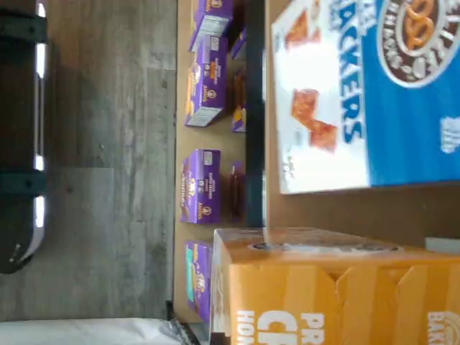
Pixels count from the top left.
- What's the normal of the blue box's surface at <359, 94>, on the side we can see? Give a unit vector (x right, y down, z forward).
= (-0.96, 0.01, -0.26)
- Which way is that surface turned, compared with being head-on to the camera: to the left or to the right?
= To the left
